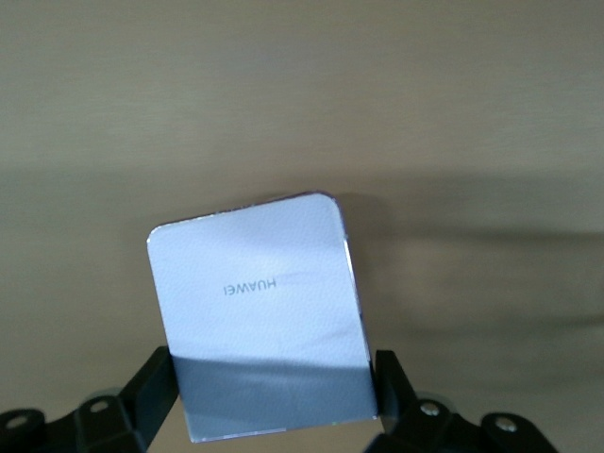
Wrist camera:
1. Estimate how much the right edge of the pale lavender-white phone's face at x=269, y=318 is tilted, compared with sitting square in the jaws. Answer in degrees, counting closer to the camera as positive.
6
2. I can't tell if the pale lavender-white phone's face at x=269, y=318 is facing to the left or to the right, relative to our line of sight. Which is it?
left
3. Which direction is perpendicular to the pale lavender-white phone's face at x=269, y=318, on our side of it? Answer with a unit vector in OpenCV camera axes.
(-0.10, 0.04, -0.99)
